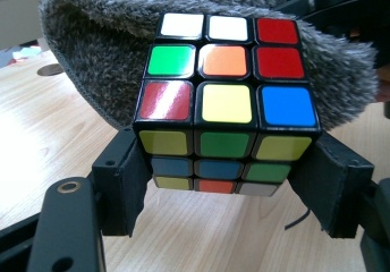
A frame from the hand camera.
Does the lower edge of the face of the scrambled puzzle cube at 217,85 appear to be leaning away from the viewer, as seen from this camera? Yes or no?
no
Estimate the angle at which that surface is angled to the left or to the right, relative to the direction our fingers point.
1° to the left
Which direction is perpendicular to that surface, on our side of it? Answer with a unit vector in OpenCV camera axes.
(-0.01, -0.37, -0.93)
